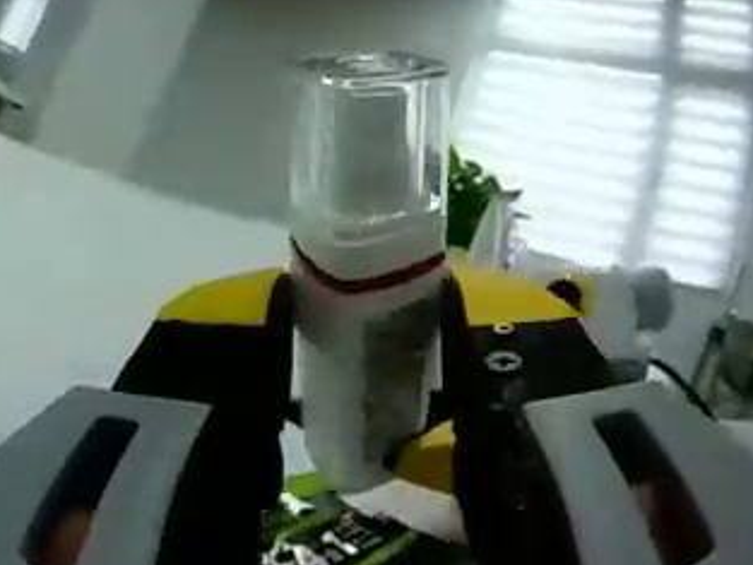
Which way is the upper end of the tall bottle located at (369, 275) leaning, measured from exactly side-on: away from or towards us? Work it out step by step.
Ends: upper (379, 52); lower (355, 492)
Axis, lower to upper (right, down, forward): x=0.05, y=-0.89, z=-0.46
Result: Towards.

